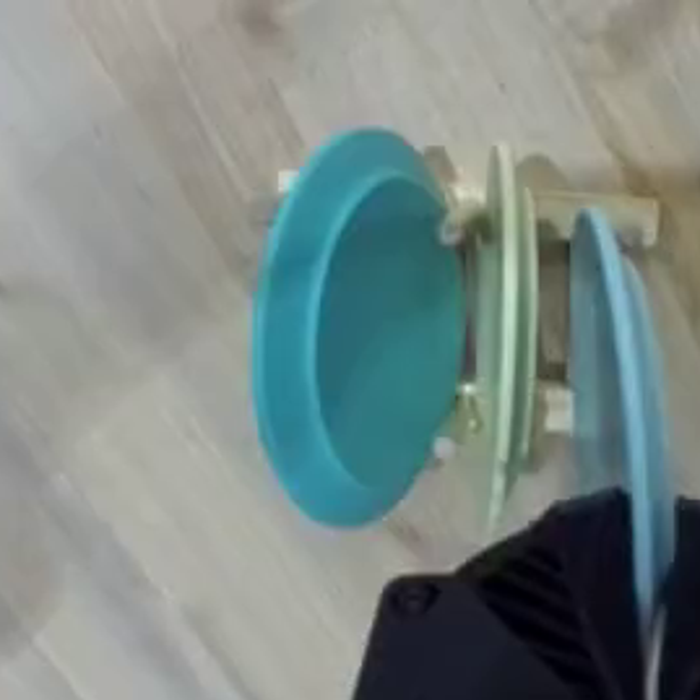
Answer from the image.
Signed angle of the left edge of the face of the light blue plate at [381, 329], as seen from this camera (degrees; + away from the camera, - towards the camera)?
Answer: -60
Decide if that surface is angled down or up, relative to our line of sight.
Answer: down
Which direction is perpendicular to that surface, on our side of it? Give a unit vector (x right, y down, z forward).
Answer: (0.85, 0.08, -0.53)
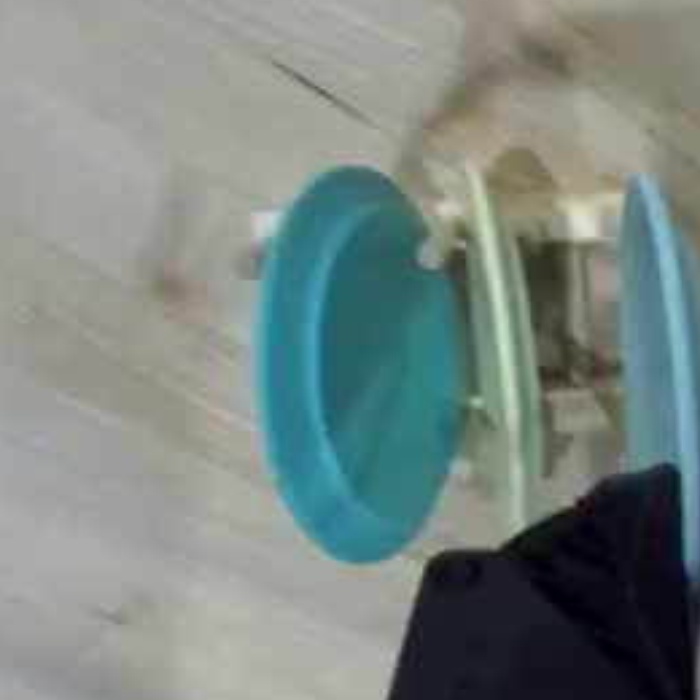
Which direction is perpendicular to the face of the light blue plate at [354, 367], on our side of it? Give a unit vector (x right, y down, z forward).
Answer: (0.83, -0.06, -0.55)
